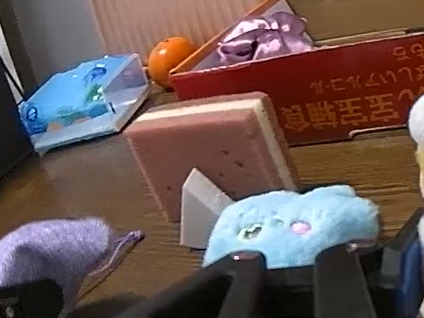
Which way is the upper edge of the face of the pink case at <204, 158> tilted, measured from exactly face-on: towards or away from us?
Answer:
Towards us
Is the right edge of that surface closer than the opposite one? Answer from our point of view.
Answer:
Yes
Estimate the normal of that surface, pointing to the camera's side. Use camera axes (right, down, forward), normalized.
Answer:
[-0.49, 0.52, -0.70]
